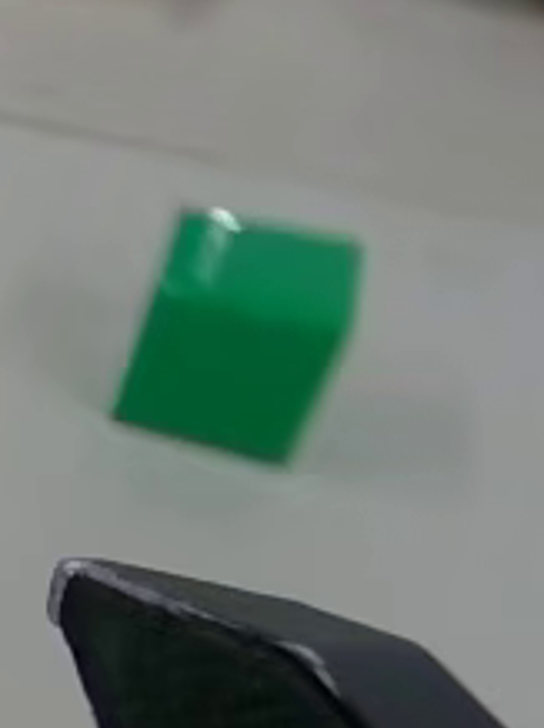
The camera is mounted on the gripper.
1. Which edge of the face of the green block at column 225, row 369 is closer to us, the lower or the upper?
upper
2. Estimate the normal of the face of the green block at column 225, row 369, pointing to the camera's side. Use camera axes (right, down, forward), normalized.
[0.00, 0.45, -0.89]
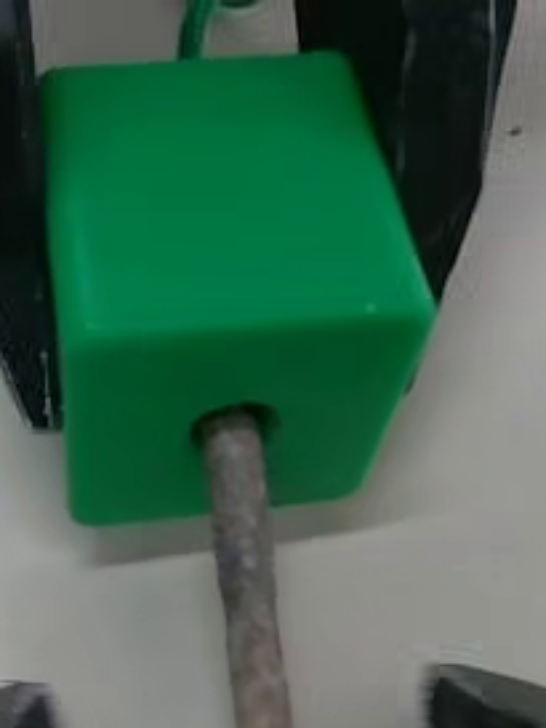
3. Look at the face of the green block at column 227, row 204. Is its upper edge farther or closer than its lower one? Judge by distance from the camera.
farther
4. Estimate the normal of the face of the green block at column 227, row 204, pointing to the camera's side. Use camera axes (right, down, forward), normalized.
[0.13, -0.61, -0.78]
